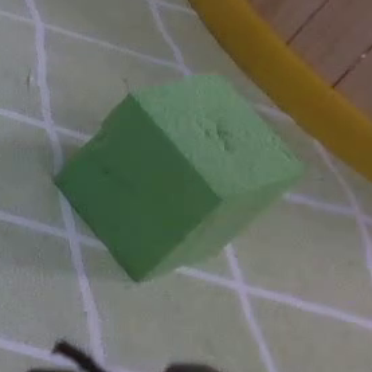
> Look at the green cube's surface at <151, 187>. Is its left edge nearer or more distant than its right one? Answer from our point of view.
more distant
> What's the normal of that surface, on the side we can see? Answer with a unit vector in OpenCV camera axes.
(-0.57, 0.19, -0.80)
